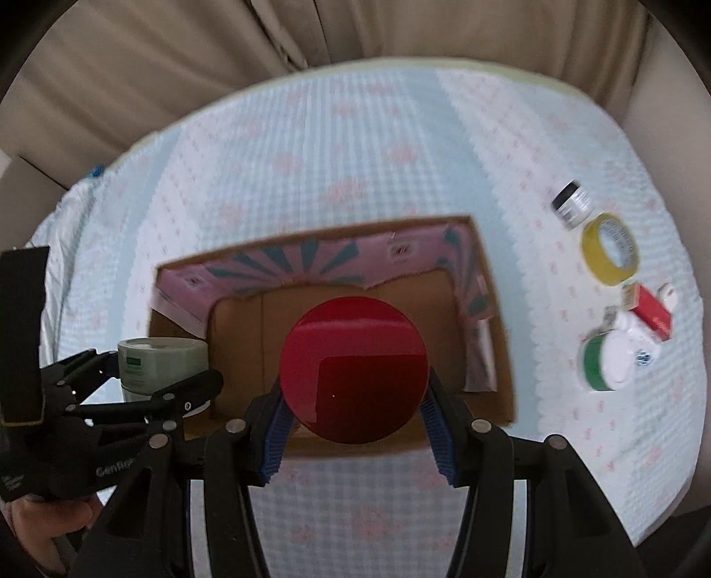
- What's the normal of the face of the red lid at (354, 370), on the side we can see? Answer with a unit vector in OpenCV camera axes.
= [-0.01, -0.28, -0.96]
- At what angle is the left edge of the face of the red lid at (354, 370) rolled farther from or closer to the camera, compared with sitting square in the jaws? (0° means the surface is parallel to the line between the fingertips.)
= 1° farther
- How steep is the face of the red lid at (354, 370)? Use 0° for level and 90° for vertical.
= 7°
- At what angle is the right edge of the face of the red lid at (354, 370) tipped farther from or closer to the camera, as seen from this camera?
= 1° closer
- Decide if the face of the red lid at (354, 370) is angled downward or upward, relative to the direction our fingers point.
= Up
